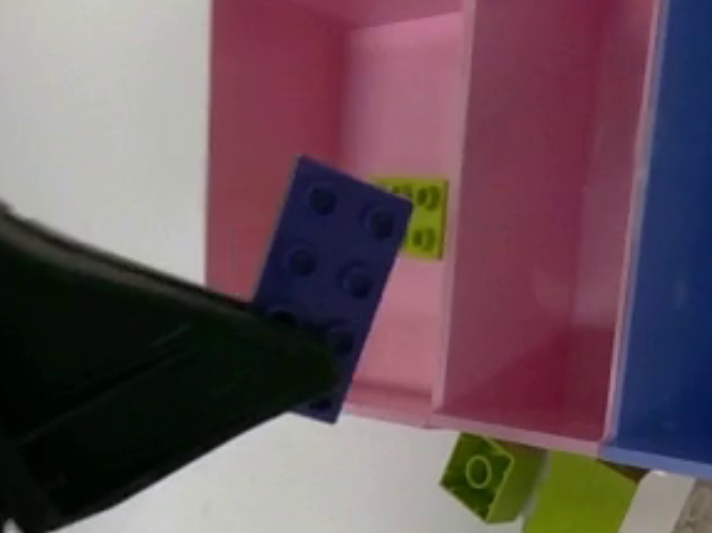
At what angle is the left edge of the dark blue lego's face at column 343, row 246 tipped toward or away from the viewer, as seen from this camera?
8° toward
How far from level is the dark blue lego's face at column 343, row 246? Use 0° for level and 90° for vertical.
59°
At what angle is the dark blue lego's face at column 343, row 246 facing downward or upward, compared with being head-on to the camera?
5° down
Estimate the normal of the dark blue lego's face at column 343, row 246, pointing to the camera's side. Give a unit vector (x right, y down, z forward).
(0.14, 0.11, -0.98)
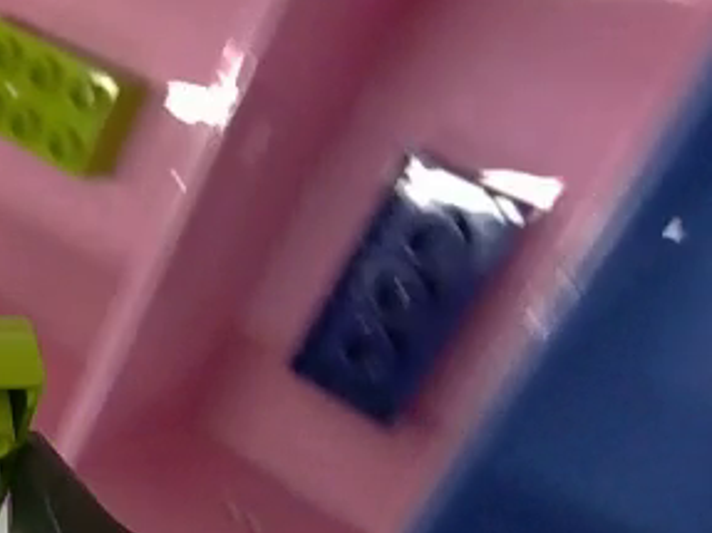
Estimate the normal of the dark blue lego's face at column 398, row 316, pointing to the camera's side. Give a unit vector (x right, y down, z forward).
(-0.30, 0.04, -0.95)
